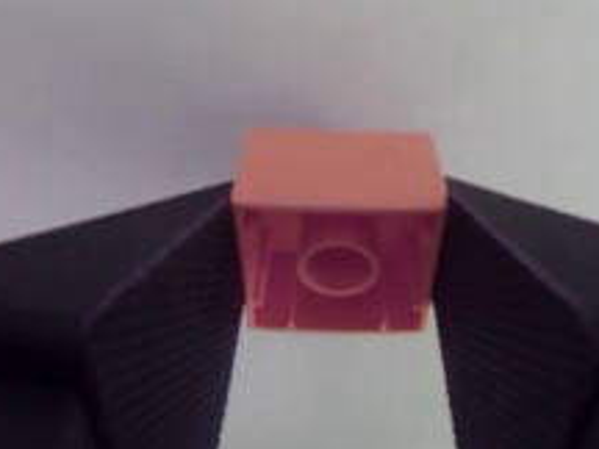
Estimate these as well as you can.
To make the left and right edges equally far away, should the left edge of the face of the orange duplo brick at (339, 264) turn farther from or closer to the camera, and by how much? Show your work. Normal (right, down, forward): (-0.07, 0.64, -0.76)
Result: turn it closer to the camera by 1°
